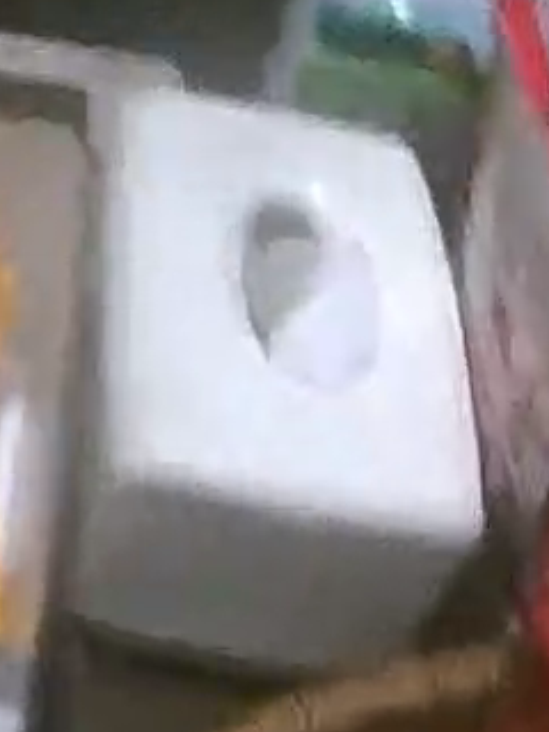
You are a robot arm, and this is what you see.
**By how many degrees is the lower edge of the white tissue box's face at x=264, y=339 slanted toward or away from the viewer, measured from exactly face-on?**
44° toward

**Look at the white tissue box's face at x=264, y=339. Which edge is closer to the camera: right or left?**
left

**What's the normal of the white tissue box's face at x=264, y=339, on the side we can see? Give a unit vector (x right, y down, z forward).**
[0.32, -0.65, -0.69]

